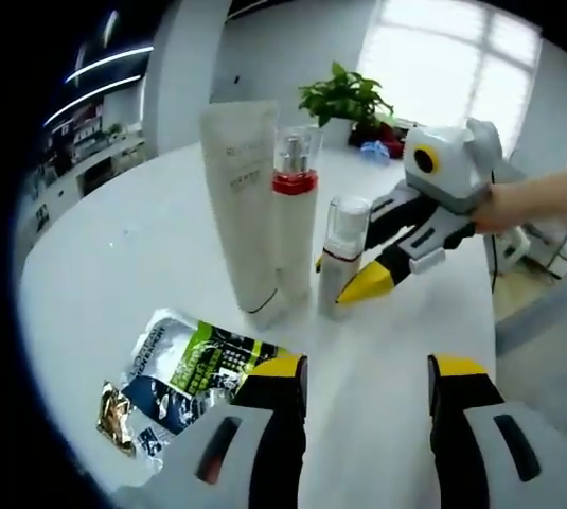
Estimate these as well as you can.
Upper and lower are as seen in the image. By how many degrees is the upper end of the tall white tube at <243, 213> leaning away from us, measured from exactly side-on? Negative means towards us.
-35
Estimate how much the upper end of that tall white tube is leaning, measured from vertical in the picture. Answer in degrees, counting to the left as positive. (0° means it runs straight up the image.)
6
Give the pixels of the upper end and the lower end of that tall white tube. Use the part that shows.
<240, 100> and <266, 325>
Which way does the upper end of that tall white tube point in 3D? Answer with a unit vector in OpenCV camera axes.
(-0.05, -0.78, -0.62)
